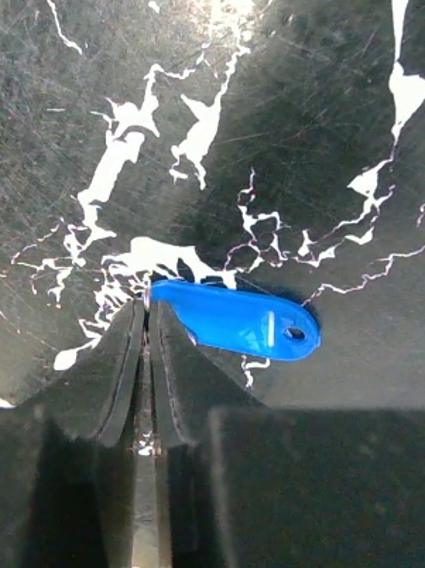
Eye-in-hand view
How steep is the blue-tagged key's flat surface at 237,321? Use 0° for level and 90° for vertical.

8°

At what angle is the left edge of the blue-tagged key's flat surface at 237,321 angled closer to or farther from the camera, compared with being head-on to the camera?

farther from the camera by 17°

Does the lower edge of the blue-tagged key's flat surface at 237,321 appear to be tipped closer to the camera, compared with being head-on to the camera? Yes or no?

no

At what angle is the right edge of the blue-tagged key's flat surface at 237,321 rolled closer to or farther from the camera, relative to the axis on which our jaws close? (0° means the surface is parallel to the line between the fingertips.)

closer to the camera by 21°

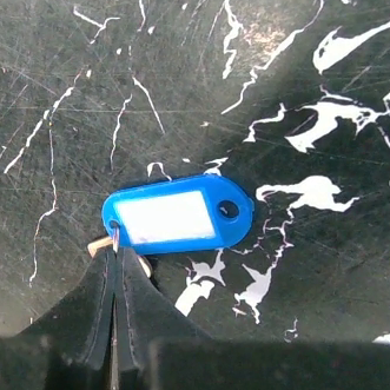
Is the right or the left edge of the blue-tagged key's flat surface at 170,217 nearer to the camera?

the right edge

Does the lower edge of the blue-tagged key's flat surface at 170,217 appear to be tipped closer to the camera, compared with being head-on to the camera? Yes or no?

no

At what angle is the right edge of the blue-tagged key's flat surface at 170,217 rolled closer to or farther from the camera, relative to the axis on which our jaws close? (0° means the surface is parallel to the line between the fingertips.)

closer to the camera by 32°

